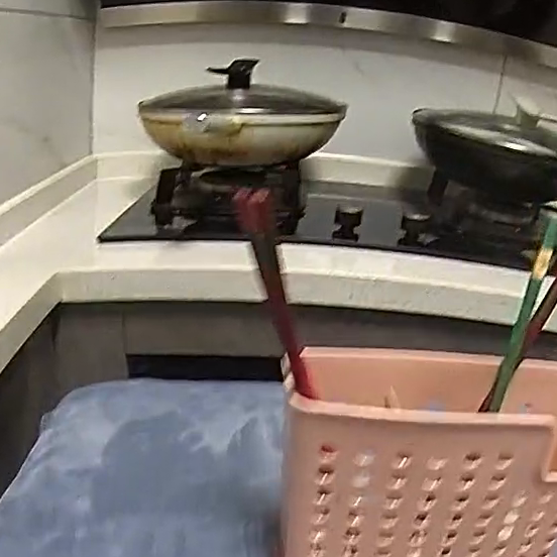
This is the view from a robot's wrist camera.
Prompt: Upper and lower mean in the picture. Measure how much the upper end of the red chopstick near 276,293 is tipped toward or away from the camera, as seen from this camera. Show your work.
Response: Ends: upper 248,187; lower 305,400
Axis, lower to upper (right, down, forward): x=-0.22, y=-0.84, z=-0.50
Result: 33° toward the camera.

